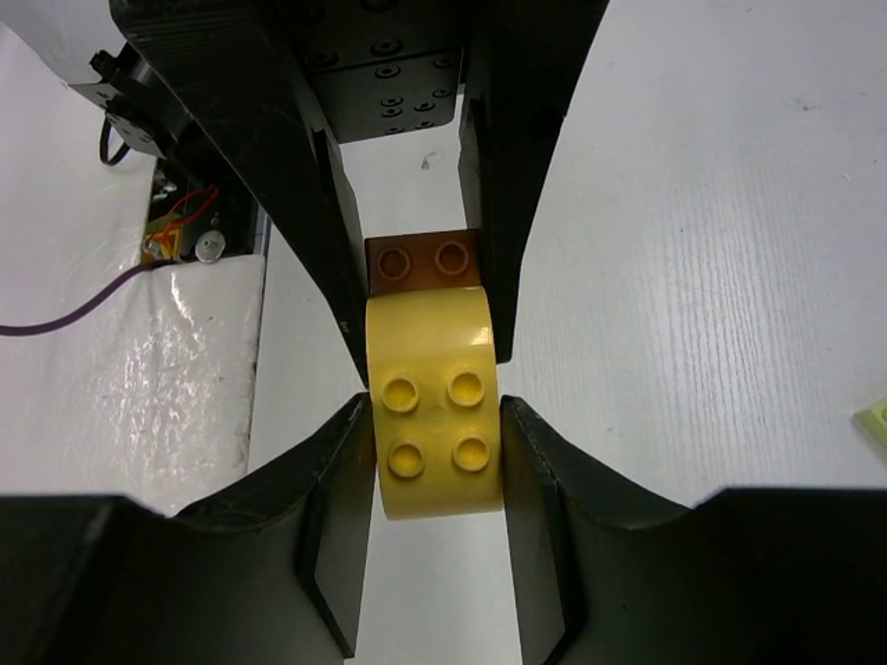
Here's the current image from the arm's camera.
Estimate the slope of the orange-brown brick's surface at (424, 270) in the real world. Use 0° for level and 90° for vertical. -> 28 deg
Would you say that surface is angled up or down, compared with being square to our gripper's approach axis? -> up
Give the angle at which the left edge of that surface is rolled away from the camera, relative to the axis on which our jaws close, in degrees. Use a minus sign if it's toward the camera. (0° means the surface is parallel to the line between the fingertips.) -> -4
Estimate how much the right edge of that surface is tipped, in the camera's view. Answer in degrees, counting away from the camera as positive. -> 2
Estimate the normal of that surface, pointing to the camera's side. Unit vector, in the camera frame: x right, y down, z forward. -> (0.06, 0.07, -1.00)
